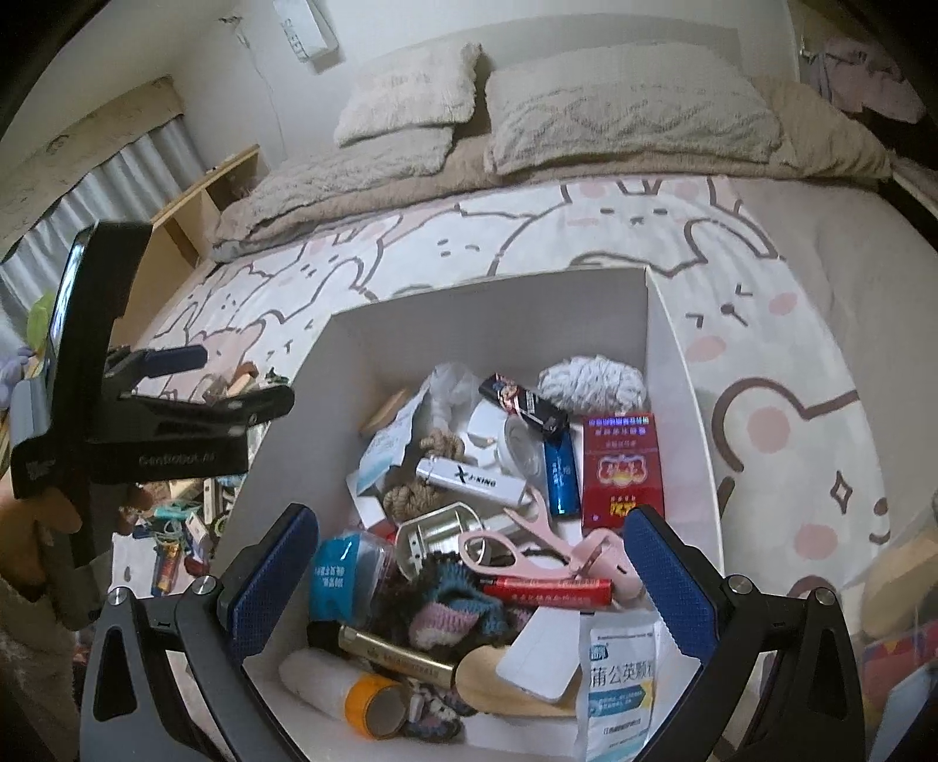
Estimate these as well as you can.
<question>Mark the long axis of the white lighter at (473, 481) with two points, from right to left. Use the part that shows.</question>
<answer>(529, 497) and (417, 464)</answer>
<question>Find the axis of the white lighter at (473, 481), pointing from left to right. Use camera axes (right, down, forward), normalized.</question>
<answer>[0.91, 0.17, -0.38]</answer>
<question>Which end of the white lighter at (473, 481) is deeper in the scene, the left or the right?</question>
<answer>The left end</answer>
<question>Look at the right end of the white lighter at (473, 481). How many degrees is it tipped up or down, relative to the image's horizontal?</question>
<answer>16° down</answer>
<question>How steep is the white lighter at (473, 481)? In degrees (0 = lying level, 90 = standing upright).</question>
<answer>5°</answer>
